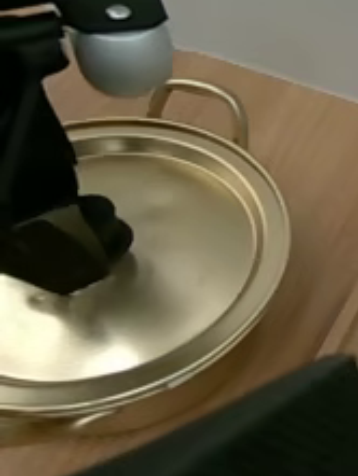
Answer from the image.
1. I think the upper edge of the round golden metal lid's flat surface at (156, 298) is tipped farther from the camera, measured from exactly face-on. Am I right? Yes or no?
Yes.
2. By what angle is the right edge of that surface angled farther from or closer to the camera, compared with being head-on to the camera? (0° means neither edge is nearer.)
12° closer.
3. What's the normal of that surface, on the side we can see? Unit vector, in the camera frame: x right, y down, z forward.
(-0.15, -0.57, -0.81)
